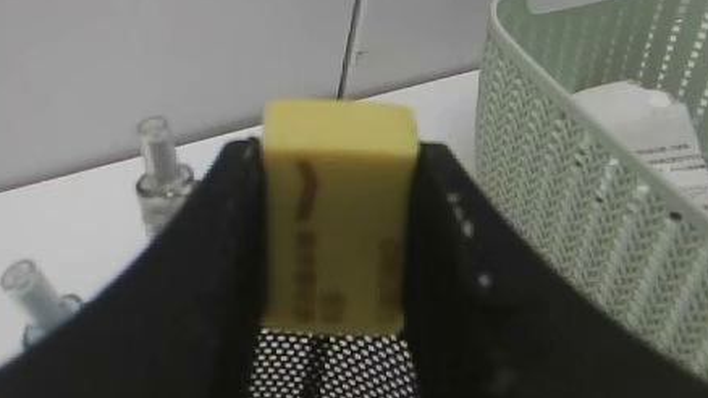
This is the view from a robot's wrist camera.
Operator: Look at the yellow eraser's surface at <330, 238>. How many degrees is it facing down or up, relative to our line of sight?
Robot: Down by 38 deg.
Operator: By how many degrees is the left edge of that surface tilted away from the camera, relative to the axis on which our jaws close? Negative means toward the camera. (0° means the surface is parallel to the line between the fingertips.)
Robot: 1
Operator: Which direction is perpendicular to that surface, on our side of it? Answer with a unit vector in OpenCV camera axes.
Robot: x=0.01, y=0.58, z=-0.81
